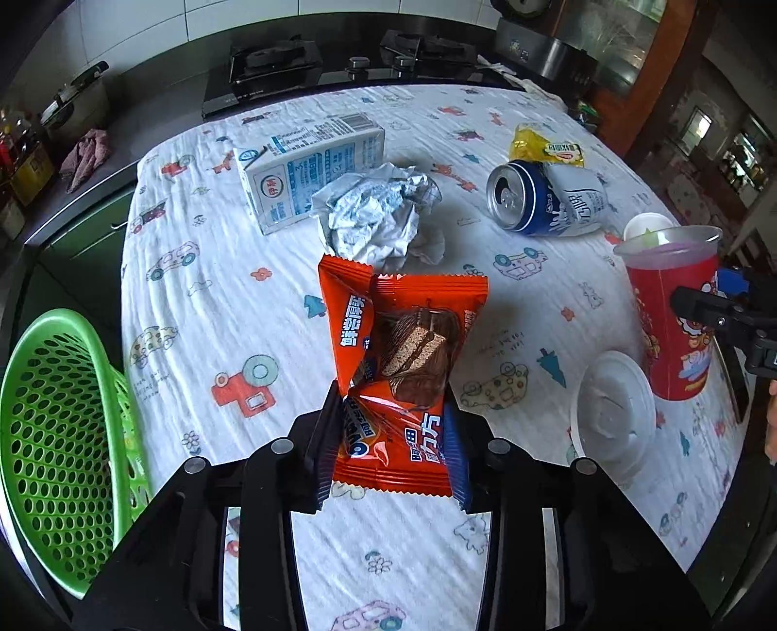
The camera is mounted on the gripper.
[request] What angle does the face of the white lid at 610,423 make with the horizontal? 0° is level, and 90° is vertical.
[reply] 7 degrees
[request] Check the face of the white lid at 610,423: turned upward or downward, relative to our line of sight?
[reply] up
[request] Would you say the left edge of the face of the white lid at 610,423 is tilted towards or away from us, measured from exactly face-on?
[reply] towards
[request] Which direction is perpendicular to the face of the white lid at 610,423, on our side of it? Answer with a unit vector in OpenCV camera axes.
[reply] (0.19, -0.40, -0.90)
